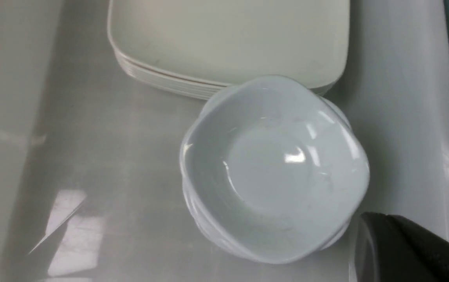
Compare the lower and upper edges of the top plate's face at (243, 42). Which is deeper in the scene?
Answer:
Upper.
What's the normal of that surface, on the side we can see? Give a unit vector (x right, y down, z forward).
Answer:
(0.03, -0.31, -0.95)
